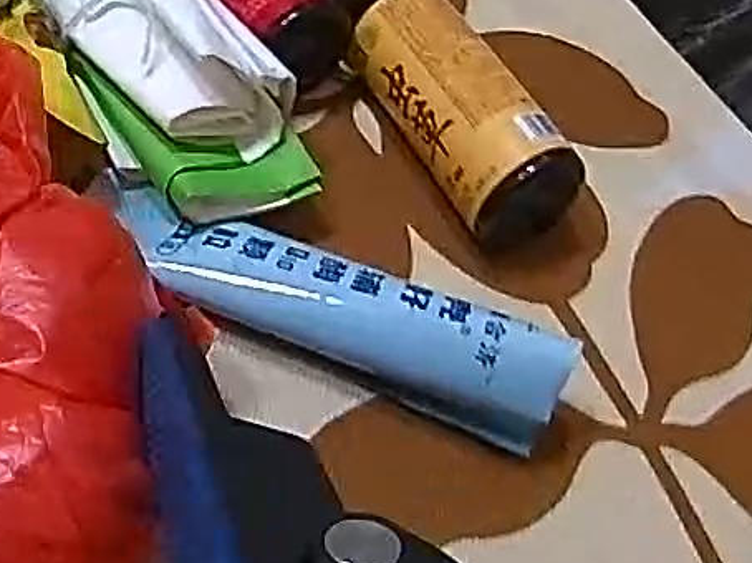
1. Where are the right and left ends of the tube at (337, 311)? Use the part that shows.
(562, 397) and (111, 221)
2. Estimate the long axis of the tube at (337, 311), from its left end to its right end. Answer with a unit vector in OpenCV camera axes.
(0.93, 0.35, -0.12)
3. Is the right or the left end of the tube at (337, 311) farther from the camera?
The left end
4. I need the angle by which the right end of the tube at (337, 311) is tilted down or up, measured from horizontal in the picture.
Down by 21 degrees
